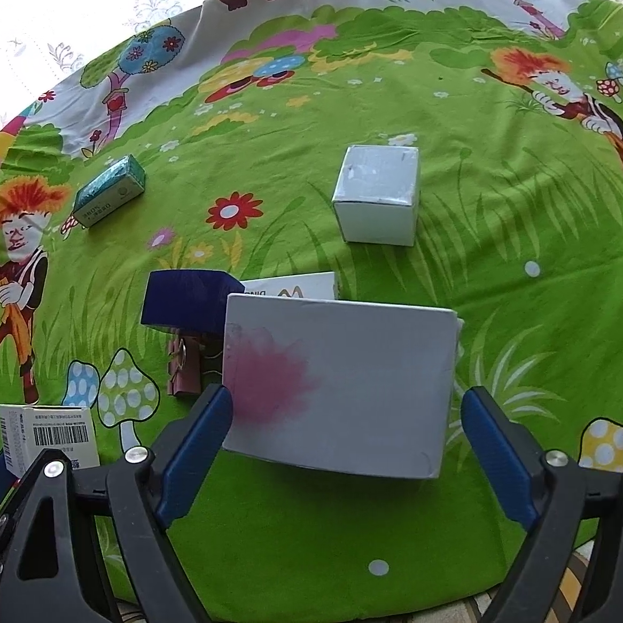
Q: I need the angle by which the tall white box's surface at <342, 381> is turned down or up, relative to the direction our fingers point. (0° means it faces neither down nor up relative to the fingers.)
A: up by 22°
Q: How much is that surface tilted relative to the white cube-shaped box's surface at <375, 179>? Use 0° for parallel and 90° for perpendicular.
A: 17°
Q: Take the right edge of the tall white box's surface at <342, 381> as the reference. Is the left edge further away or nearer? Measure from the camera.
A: further away
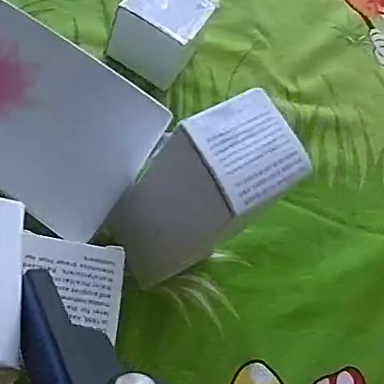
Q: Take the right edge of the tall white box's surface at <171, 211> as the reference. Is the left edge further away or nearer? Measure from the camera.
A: further away
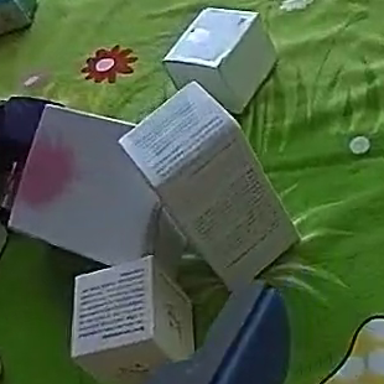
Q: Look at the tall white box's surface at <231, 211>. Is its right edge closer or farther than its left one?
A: farther
